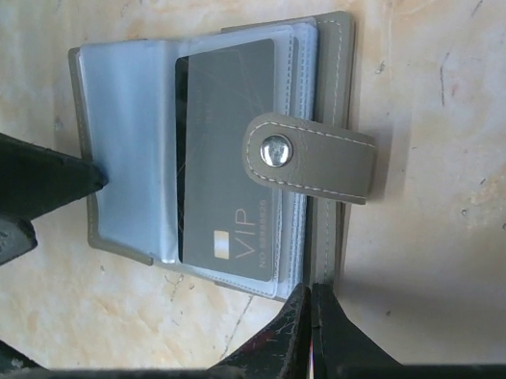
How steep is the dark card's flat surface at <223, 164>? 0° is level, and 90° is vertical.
1 deg.
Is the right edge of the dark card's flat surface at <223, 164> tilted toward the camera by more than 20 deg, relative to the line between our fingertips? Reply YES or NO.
YES
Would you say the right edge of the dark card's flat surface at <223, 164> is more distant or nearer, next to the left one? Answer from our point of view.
Nearer.
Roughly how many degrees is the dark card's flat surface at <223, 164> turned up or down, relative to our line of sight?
0 deg.
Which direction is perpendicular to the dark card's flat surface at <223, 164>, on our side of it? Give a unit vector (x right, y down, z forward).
x=-0.66, y=0.04, z=-0.75
